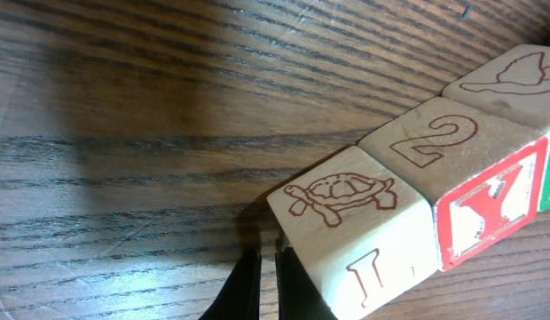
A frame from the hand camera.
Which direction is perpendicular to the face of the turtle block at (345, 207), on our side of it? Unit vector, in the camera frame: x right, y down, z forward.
[-0.30, -0.63, -0.71]
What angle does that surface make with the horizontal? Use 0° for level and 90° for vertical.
78 degrees
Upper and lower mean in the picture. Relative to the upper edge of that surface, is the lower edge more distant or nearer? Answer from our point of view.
nearer
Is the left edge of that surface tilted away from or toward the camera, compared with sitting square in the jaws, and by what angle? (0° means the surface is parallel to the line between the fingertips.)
19 degrees away
